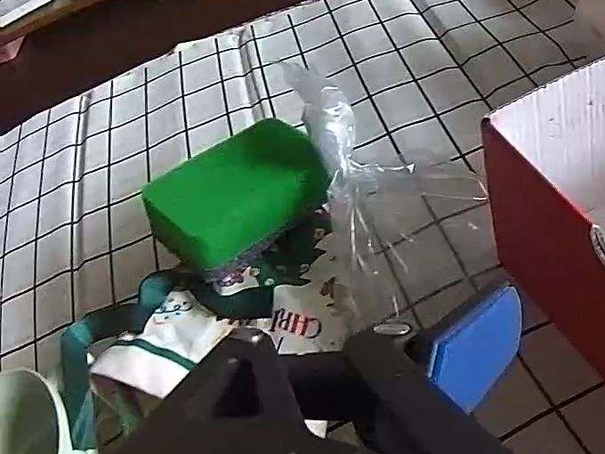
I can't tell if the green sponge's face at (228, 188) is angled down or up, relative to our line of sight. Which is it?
up
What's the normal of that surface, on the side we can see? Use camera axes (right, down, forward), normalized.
(-0.10, -0.74, -0.67)
